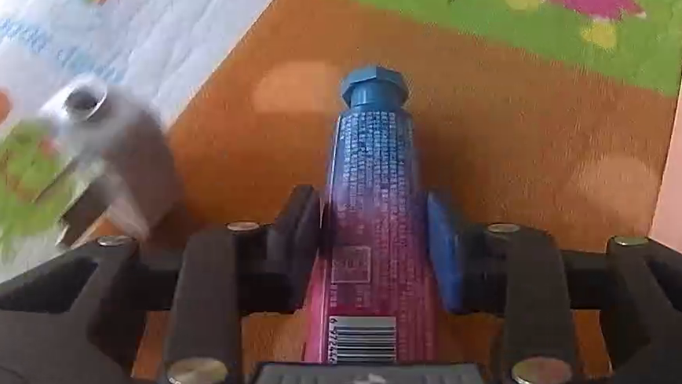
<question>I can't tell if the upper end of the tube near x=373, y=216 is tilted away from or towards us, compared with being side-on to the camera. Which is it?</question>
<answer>away from us</answer>
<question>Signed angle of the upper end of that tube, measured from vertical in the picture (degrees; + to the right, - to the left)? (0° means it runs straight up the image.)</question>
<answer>-2</answer>
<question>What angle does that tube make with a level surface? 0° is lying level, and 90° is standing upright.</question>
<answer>10 degrees</answer>
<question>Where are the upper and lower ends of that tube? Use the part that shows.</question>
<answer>x=368, y=67 and x=378, y=364</answer>
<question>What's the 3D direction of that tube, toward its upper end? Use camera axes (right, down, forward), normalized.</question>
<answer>(0.01, -0.74, 0.67)</answer>
